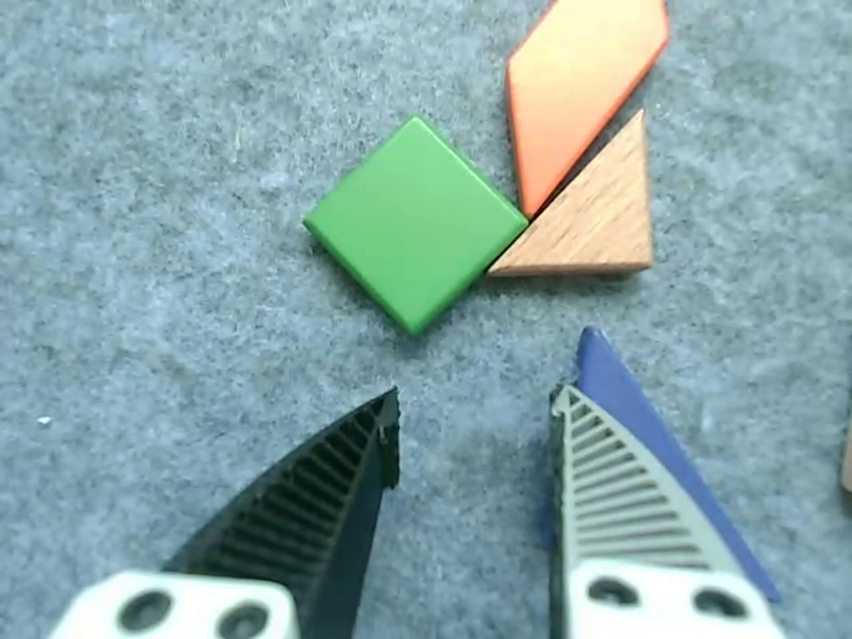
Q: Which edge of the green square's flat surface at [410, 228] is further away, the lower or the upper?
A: Upper.
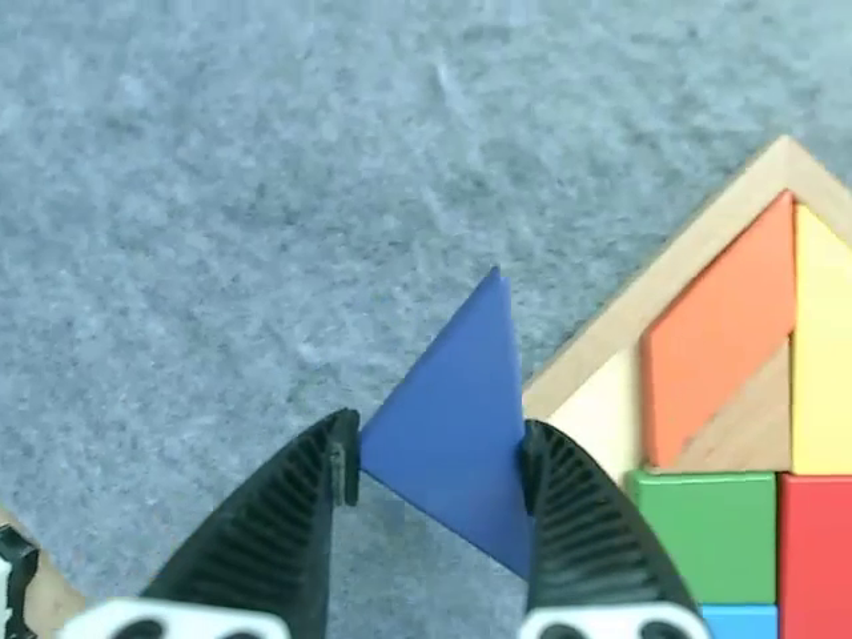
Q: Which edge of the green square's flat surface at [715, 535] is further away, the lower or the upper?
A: Lower.
